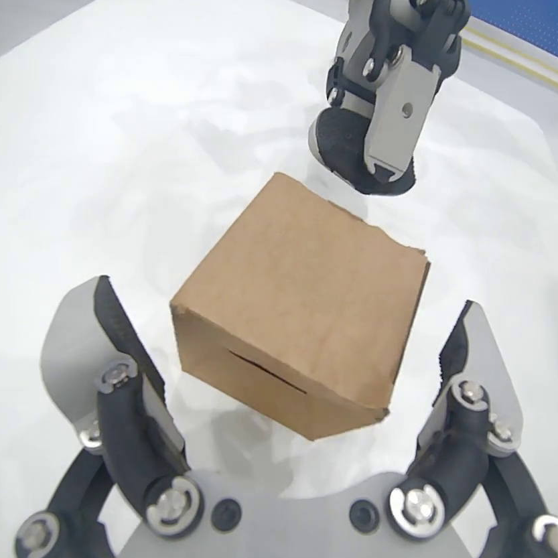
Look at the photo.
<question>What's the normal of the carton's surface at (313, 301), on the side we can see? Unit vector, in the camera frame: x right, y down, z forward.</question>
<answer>x=0.22, y=-0.49, z=-0.84</answer>
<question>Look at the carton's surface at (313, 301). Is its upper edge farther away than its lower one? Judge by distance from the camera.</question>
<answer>Yes</answer>
